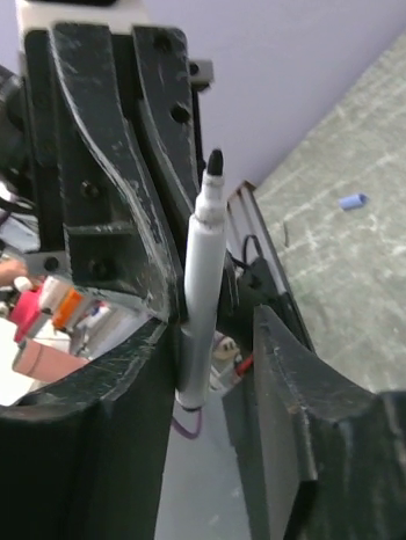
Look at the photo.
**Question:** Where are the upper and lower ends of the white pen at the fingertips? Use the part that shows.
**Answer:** (214, 149) and (191, 410)

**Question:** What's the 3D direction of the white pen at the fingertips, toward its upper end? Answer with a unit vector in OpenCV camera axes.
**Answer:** (0.08, -0.85, -0.52)

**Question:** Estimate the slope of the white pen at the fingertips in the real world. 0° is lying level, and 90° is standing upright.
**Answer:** 34 deg

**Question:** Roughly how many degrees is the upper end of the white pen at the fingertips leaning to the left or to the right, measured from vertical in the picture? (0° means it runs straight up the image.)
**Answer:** to the right by 5 deg

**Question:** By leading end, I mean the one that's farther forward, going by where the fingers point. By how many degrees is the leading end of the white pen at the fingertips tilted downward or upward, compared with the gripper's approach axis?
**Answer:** upward by 70 deg

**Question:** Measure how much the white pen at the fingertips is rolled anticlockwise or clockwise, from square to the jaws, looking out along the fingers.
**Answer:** clockwise by 7 deg

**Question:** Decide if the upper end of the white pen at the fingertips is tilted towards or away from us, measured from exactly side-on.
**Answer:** towards us

